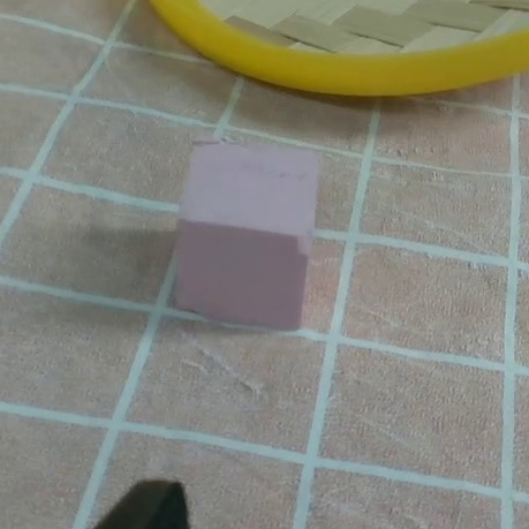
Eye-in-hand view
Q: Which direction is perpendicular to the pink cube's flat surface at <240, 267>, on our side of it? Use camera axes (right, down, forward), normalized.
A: (-0.17, 0.68, -0.71)
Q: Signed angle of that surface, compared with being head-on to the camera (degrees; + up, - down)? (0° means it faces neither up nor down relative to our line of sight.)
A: -44
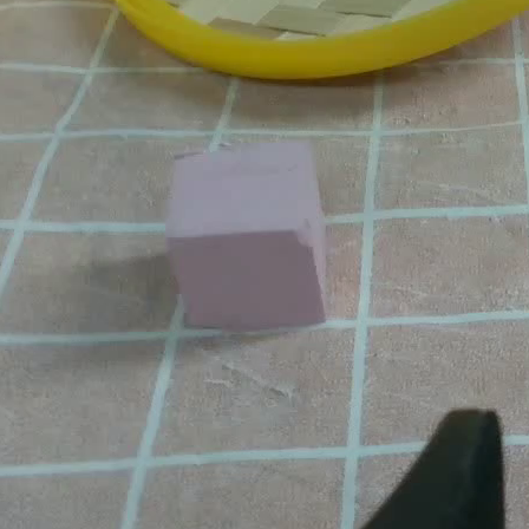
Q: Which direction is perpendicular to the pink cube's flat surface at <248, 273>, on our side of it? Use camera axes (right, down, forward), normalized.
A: (-0.10, 0.71, -0.70)
